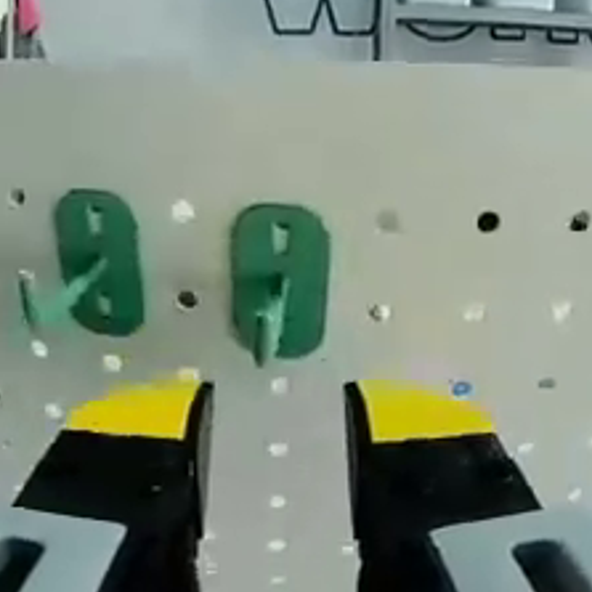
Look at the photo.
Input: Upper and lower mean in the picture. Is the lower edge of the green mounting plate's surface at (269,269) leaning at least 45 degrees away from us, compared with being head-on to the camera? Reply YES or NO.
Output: NO
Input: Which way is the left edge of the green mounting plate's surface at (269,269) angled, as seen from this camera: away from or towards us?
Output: away from us
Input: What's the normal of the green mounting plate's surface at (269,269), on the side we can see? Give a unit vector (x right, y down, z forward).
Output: [-0.10, 0.45, -0.89]
